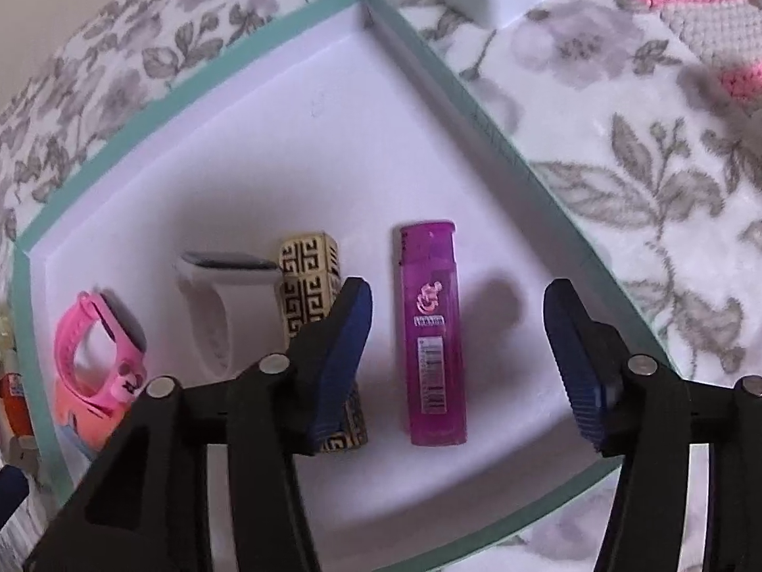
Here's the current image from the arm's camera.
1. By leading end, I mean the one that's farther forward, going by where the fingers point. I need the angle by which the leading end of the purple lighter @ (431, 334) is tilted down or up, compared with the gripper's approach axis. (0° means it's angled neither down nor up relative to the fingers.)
up by 48°
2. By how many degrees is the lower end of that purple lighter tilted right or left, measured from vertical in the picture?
right by 3°
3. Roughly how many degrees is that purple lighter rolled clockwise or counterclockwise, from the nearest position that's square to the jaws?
counterclockwise by 4°
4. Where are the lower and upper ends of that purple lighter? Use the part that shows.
(437, 445) and (427, 222)
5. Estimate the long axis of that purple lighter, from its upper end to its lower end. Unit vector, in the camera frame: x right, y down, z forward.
(-0.01, 0.98, -0.21)
